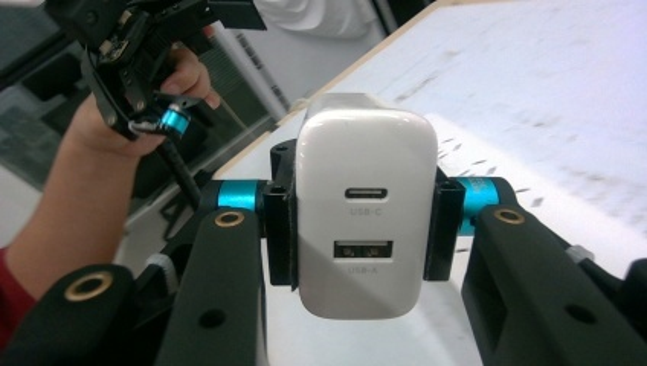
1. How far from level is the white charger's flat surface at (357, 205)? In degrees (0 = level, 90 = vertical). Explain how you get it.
Normal (right, down, forward): (0.05, 0.28, -0.96)
Up: (-0.51, -0.68, -0.52)
Result: 73 degrees.
